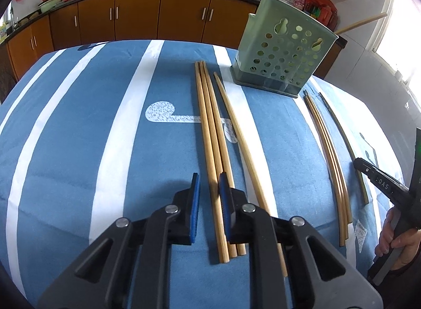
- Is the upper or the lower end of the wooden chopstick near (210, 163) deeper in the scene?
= the upper end
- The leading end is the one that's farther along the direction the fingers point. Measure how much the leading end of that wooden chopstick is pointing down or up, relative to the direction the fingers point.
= up by 40 degrees
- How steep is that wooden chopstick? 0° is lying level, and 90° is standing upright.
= 0 degrees
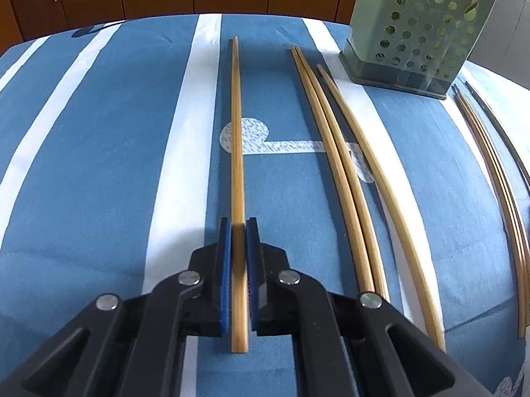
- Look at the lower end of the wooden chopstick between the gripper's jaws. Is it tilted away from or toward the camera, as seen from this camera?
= toward the camera
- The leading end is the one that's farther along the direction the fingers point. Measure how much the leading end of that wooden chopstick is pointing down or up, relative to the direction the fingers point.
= up by 36 degrees
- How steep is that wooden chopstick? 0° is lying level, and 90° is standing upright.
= 1 degree
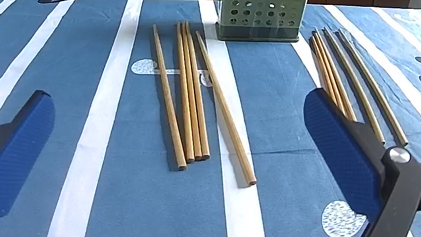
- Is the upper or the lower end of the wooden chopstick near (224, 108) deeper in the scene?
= the upper end
